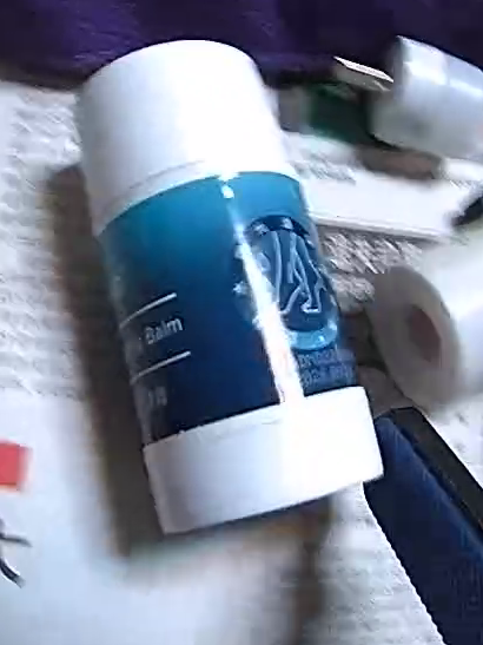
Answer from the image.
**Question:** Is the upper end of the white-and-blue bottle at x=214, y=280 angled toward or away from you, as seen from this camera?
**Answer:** Away

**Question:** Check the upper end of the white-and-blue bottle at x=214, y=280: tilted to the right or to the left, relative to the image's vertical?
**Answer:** Left

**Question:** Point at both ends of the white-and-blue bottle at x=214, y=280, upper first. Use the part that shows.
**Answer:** x=156, y=46 and x=262, y=517

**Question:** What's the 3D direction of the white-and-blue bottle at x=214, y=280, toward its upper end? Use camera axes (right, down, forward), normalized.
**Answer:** [-0.22, -0.97, 0.12]

